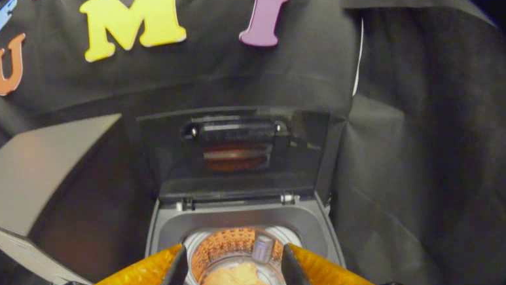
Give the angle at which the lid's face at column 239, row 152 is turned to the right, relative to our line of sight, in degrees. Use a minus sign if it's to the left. 3
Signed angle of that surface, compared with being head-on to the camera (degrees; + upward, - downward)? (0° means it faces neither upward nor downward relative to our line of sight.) -30
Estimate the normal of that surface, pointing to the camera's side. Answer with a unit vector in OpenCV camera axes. (0.09, 0.45, -0.89)
